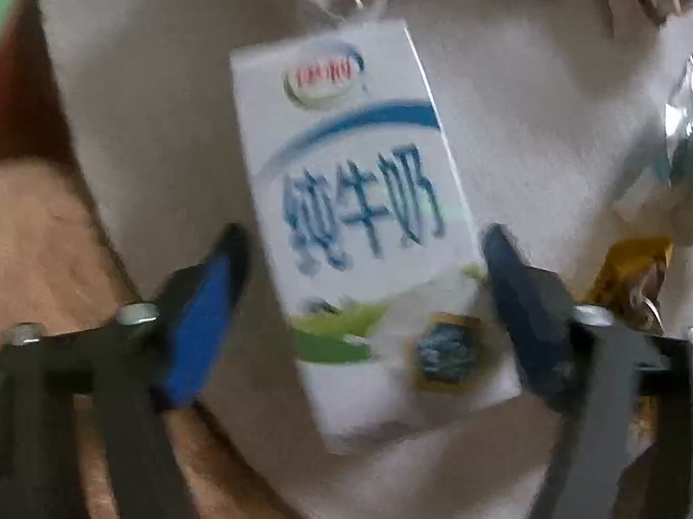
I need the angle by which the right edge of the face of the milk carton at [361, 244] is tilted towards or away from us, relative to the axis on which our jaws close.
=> 4 deg away
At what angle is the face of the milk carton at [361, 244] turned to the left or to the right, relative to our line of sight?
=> 4 deg right
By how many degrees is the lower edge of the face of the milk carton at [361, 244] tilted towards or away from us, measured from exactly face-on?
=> 2 deg away
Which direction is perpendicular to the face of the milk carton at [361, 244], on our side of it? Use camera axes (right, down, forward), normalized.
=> x=0.03, y=0.07, z=-1.00
